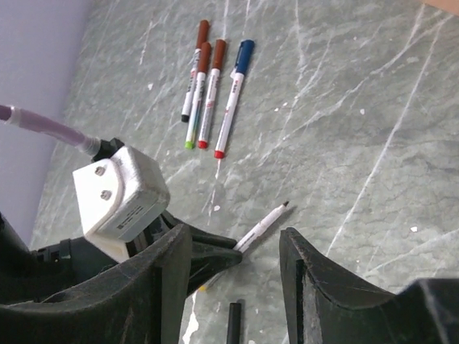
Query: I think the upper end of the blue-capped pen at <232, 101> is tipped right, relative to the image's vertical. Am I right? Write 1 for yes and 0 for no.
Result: 1
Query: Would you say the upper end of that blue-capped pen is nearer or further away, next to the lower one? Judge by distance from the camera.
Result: further away
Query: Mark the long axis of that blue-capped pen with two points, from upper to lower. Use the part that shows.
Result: <248, 39> and <217, 158>
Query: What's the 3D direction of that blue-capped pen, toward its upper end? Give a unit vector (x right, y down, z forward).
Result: [0.24, -0.96, 0.13]
